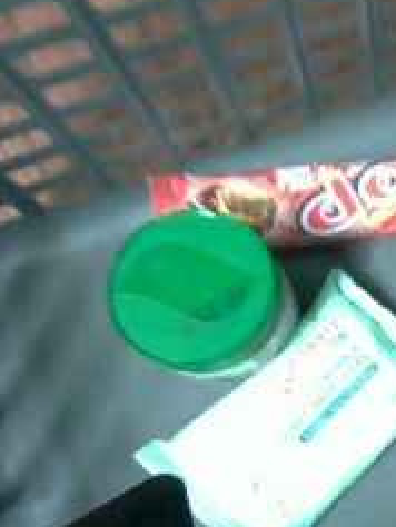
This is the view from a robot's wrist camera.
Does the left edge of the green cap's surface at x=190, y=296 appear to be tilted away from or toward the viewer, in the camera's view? away
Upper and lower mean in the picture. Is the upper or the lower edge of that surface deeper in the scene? upper
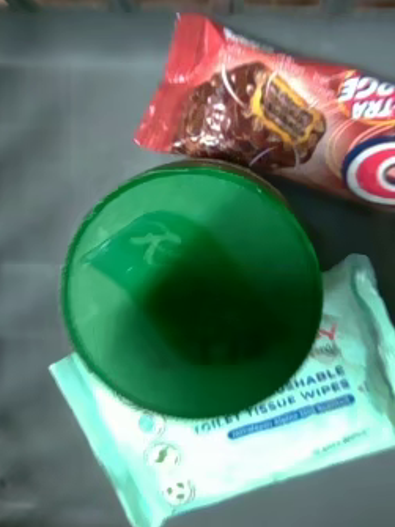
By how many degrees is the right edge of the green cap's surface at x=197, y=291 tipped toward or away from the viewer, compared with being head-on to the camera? toward by 2°
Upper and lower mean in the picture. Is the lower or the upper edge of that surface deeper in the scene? lower
